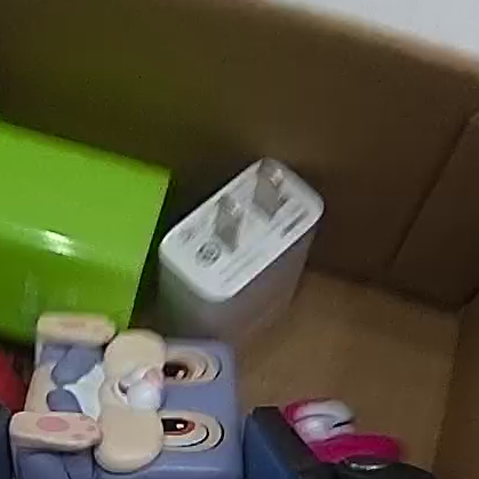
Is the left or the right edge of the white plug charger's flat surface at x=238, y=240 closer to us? left
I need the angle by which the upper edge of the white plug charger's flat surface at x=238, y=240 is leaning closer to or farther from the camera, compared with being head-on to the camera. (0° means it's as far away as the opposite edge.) farther by 27°
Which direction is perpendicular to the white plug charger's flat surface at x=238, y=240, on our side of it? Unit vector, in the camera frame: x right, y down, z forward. [0.13, -0.45, -0.89]
